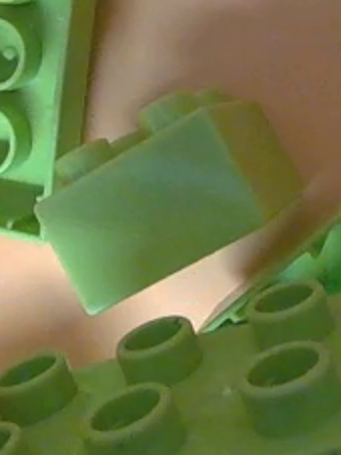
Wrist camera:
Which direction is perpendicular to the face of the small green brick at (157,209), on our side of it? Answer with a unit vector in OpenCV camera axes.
(-0.32, 0.20, -0.93)
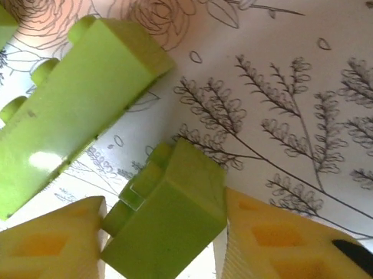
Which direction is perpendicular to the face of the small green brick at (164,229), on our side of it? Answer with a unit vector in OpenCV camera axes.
(-0.01, 0.36, -0.93)
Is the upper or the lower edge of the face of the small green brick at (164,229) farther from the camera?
the lower edge
